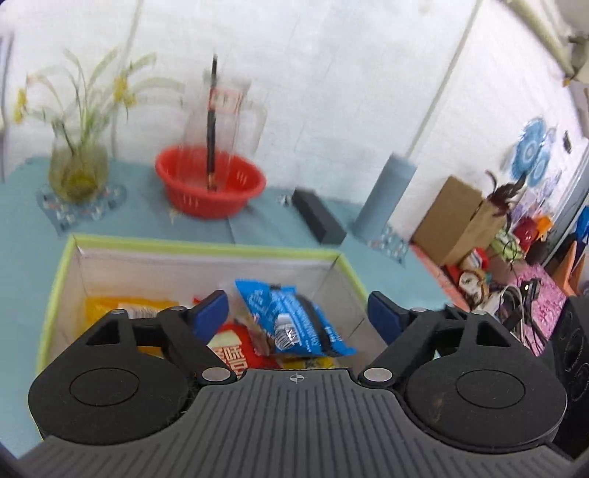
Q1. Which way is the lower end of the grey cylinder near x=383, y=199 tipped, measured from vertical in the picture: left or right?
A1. left

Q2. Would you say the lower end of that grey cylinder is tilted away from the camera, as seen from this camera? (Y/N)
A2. Y

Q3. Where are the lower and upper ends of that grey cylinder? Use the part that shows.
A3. x=361, y=240 and x=404, y=159

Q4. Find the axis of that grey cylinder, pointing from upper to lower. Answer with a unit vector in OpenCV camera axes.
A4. [-0.33, 0.79, 0.52]

